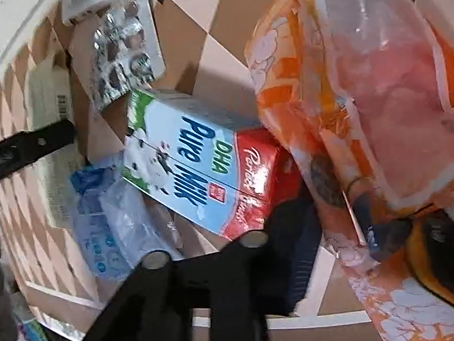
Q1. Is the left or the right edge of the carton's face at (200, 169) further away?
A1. left

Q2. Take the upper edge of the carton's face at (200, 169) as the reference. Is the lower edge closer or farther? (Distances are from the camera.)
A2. farther

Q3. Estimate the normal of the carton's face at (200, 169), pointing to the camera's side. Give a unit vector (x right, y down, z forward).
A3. x=-0.53, y=0.25, z=-0.81

